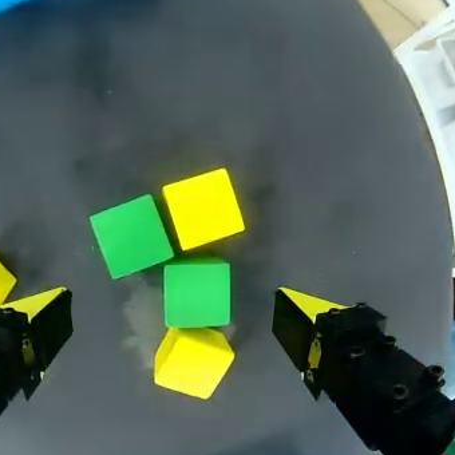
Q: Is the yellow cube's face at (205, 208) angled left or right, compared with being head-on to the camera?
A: right
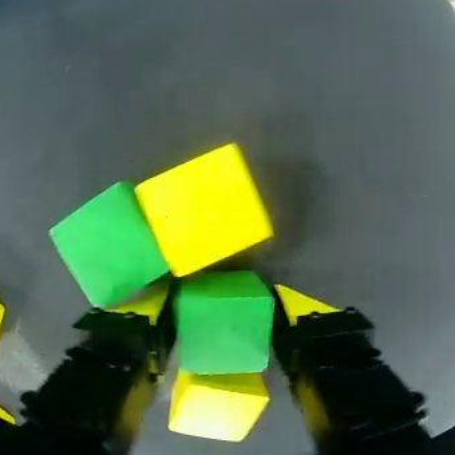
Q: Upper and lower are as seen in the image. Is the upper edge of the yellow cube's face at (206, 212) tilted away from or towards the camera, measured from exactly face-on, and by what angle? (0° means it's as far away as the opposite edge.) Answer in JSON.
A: {"direction": "towards", "degrees": 7}
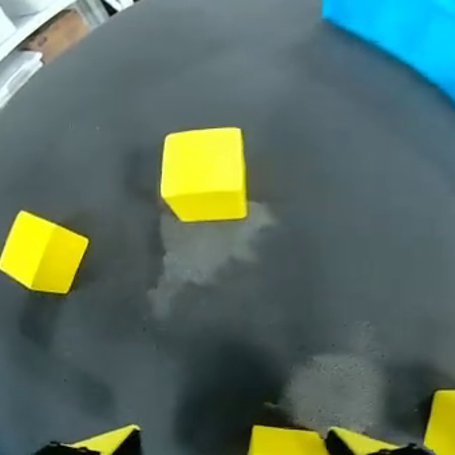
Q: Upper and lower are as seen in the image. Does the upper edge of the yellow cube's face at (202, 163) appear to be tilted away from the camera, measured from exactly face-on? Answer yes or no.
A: yes
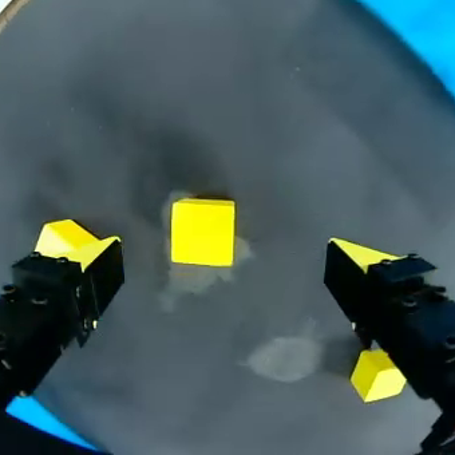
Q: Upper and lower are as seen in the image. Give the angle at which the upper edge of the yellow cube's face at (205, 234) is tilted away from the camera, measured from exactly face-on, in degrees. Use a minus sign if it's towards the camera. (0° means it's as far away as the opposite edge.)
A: -11
